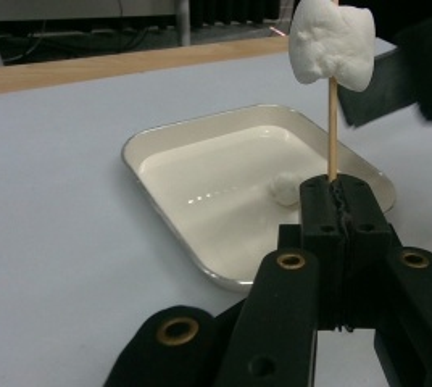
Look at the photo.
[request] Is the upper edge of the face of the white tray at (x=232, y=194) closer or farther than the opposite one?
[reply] Farther.
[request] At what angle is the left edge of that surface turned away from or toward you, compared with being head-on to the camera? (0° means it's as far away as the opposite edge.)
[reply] 4° toward.
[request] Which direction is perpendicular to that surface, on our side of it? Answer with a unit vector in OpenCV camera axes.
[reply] x=0.01, y=-0.73, z=-0.68
